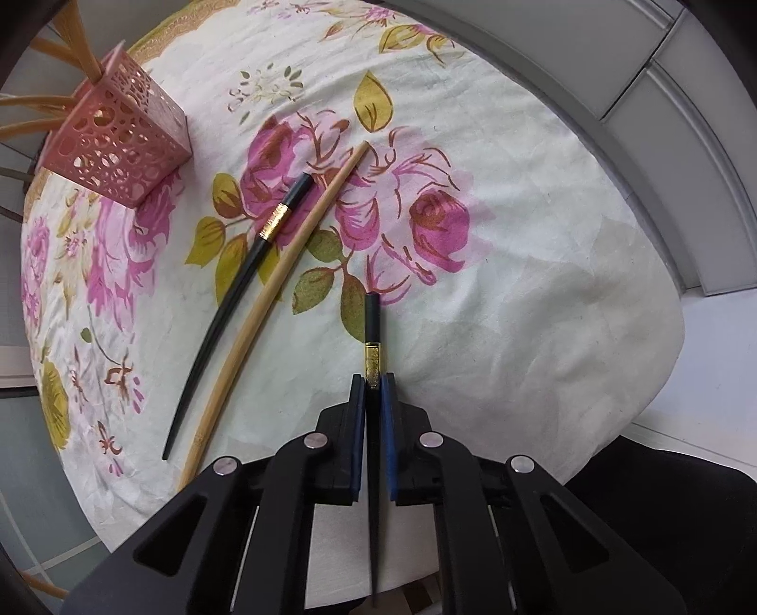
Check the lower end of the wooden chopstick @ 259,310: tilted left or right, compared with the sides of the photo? left
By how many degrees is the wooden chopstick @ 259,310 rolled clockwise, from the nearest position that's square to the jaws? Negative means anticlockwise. 31
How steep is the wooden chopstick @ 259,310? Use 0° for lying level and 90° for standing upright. 0°
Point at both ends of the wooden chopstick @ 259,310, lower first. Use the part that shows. 183,492 and 367,142
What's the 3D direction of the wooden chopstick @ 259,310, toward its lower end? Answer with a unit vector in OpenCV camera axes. x=-0.50, y=0.86, z=-0.04
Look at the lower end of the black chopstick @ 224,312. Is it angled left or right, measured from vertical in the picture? left
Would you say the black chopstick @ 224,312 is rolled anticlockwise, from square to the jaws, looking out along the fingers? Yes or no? no
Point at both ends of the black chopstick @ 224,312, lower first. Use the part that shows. 164,460 and 309,175
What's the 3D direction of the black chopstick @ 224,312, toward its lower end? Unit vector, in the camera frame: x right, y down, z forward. x=-0.53, y=0.85, z=-0.01
